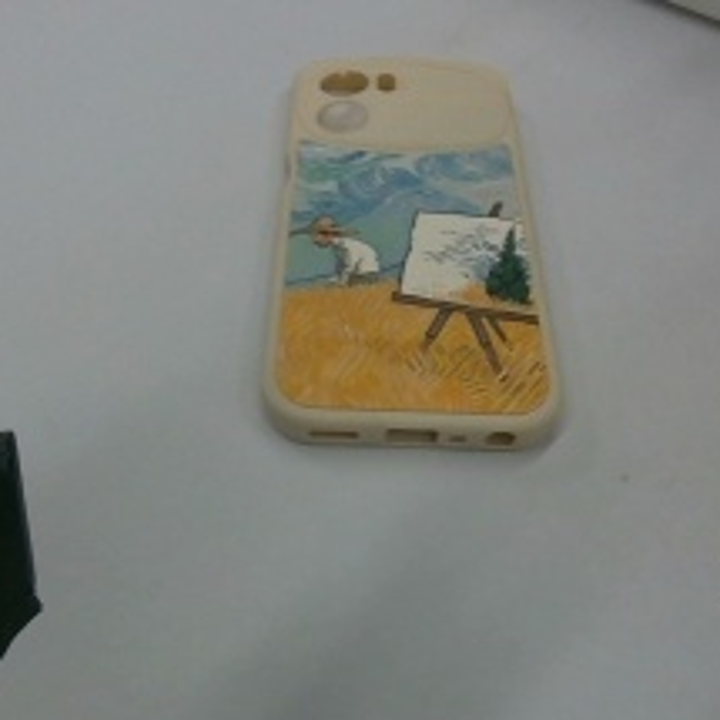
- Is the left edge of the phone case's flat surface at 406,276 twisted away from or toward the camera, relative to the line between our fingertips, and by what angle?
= 1° toward the camera.
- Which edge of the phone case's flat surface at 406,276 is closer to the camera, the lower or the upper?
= The lower edge.
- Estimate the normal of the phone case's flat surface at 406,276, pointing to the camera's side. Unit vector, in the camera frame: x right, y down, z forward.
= (0.05, -0.62, -0.78)
